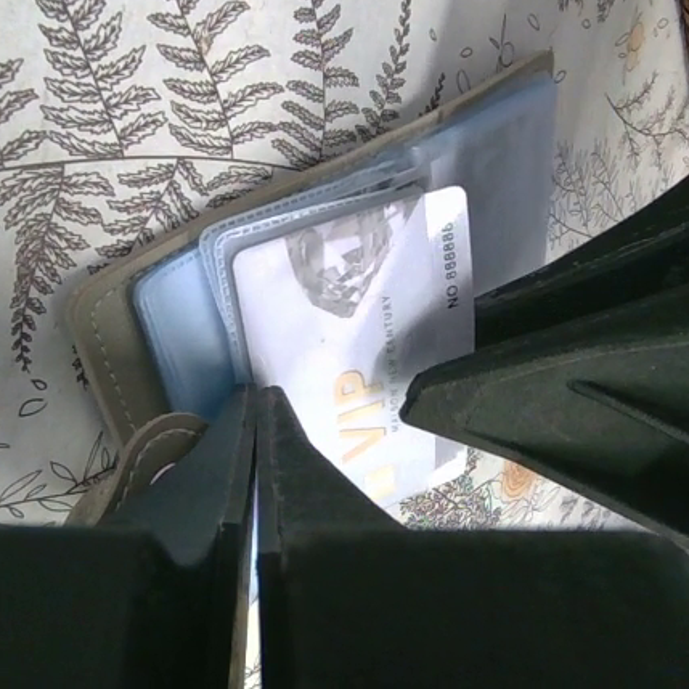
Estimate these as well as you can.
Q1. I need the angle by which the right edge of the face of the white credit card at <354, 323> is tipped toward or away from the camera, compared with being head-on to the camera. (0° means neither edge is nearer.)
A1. away by 33 deg

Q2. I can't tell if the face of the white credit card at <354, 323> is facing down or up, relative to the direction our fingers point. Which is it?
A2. up

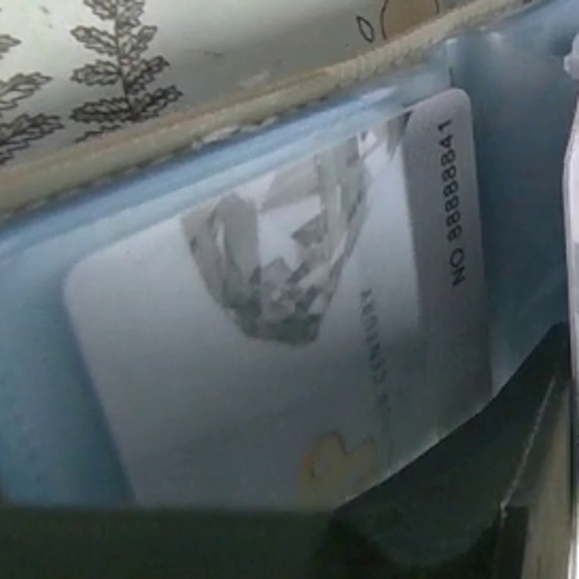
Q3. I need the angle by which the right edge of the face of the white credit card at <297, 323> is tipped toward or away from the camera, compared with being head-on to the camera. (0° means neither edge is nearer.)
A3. away by 45 deg

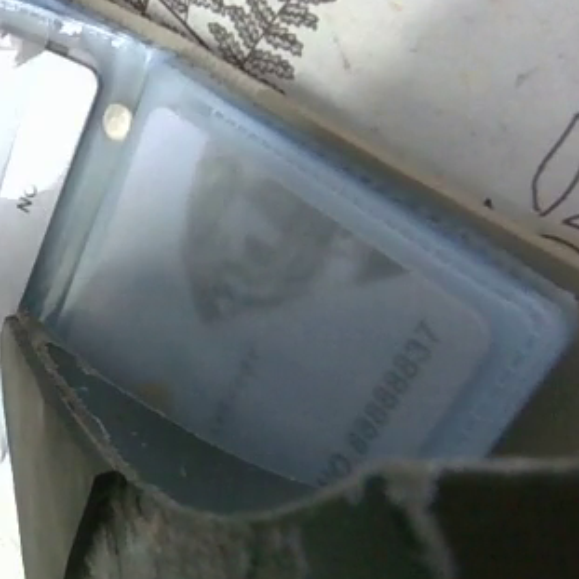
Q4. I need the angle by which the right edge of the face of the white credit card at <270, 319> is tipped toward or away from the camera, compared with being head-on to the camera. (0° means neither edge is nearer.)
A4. toward by 37 deg

